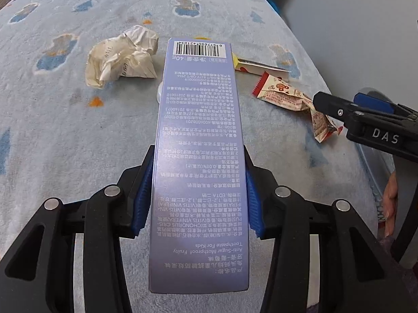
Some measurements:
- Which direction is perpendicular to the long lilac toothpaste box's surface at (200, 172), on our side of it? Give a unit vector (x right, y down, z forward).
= (0.16, -0.33, -0.93)
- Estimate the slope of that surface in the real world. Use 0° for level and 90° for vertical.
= 8 degrees
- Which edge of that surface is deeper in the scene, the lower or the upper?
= the upper edge
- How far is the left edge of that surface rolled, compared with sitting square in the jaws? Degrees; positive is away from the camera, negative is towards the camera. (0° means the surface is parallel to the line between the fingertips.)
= -5
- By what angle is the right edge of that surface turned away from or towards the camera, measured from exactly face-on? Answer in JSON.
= {"direction": "away", "degrees": 7}
